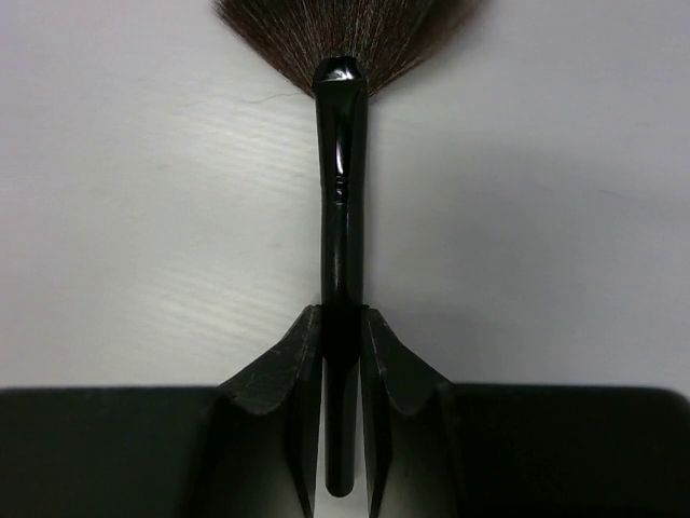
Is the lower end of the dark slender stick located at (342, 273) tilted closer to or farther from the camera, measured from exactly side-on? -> farther from the camera
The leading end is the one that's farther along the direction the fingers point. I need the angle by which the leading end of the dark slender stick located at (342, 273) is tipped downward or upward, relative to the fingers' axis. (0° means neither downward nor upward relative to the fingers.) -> upward by 50°
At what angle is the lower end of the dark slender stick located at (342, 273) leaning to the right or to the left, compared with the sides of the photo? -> 0°
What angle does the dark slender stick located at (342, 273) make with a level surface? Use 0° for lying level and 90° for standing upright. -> 1°
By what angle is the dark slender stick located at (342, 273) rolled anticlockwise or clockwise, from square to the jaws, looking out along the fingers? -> clockwise by 1°
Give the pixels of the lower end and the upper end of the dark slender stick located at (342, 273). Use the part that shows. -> (340, 495) and (344, 57)
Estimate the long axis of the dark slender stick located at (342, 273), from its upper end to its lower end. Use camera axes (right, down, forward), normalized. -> x=-0.01, y=0.99, z=0.17
